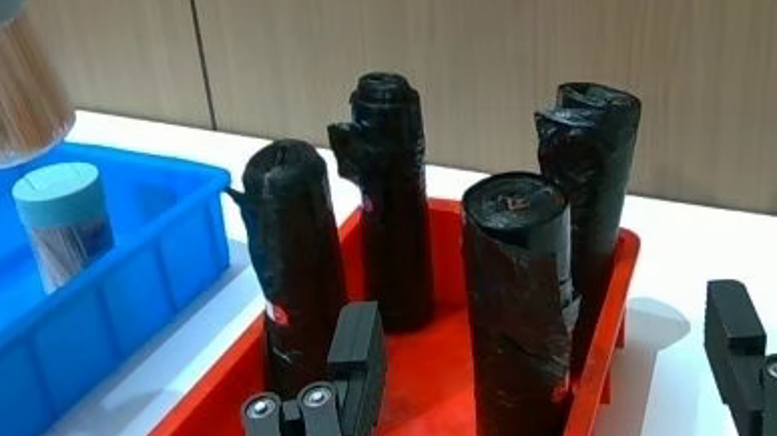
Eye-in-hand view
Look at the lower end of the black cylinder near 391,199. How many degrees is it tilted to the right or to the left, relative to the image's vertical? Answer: Right by 7 degrees
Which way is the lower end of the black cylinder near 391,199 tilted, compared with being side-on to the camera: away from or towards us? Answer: Away
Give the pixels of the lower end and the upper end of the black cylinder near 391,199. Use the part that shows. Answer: 407,330 and 375,72
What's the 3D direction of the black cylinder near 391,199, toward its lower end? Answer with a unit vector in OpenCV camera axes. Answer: (0.12, 0.85, 0.52)
